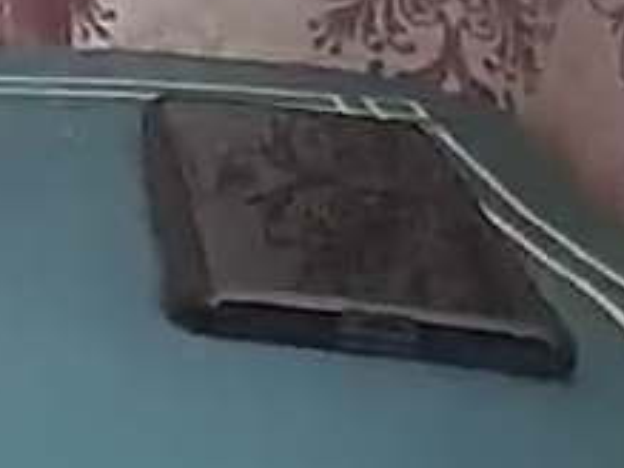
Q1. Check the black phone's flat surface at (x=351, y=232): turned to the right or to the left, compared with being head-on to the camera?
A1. to the right

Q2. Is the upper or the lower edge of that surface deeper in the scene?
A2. the upper edge

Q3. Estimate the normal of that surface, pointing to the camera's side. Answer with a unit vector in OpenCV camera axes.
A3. [0.12, -0.95, -0.30]

